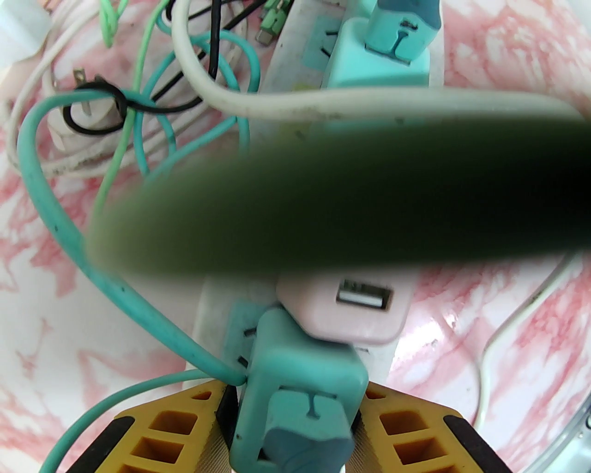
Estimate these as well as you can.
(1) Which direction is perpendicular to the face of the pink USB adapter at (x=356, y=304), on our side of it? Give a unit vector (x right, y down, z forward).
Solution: x=0.08, y=-0.02, z=-1.00
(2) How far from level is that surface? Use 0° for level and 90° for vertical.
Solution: 3°.
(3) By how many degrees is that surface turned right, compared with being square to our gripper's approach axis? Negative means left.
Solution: 0
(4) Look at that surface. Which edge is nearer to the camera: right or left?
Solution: Left.
